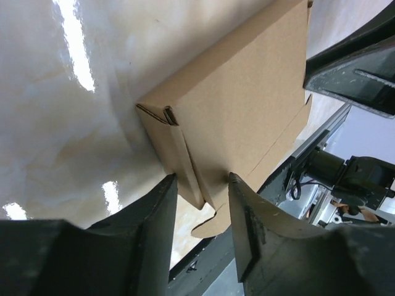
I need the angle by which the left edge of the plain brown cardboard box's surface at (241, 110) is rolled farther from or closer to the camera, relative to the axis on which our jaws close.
Closer to the camera by 47°.
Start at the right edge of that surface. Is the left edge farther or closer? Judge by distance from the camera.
Closer.
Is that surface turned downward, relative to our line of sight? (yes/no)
Yes.
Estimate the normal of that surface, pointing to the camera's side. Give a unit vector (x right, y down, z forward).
x=0.71, y=0.31, z=-0.63
